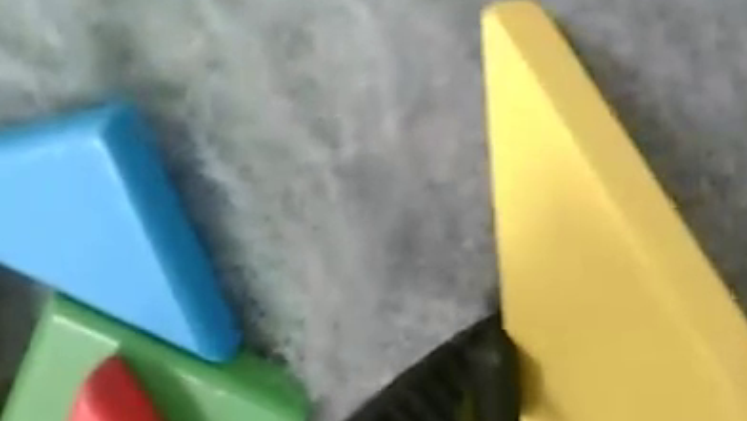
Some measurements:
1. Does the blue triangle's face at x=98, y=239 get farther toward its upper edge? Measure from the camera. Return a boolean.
false
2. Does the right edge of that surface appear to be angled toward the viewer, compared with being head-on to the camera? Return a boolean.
true
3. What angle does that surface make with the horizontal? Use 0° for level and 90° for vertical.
1°
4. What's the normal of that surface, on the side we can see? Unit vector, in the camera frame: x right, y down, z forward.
(-0.27, 0.44, -0.86)
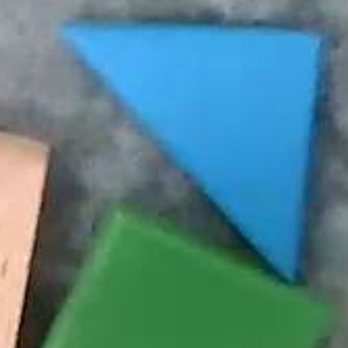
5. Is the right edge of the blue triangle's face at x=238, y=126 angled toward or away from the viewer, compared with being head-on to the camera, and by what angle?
8° away
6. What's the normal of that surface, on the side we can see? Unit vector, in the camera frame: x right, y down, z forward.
(0.07, 0.23, -0.97)
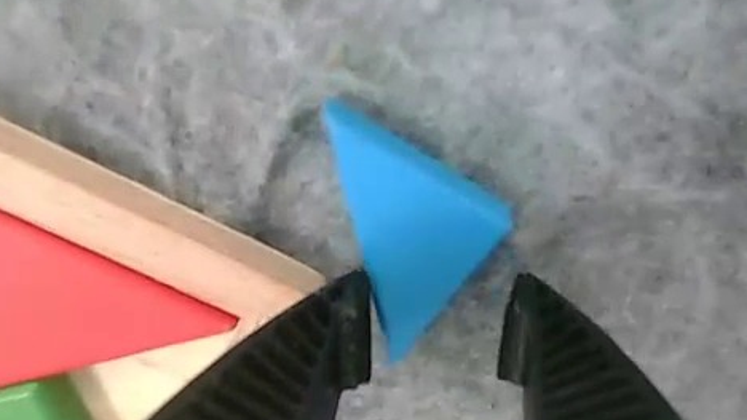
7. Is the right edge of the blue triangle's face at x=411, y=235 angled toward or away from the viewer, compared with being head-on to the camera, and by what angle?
0°
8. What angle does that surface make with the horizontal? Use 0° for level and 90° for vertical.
9°
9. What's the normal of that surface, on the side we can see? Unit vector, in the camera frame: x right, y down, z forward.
(-0.05, 0.26, -0.96)
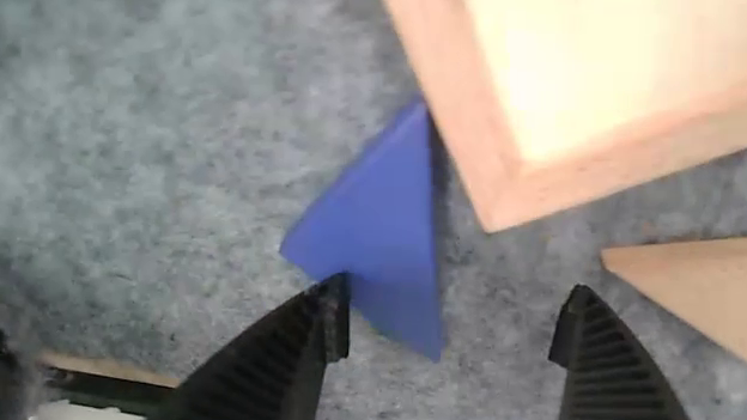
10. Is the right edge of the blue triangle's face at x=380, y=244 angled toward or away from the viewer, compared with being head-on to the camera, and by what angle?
4° toward
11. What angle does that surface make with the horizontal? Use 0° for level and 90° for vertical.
3°
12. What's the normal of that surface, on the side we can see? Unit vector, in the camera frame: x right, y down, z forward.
(-0.06, 0.55, -0.83)
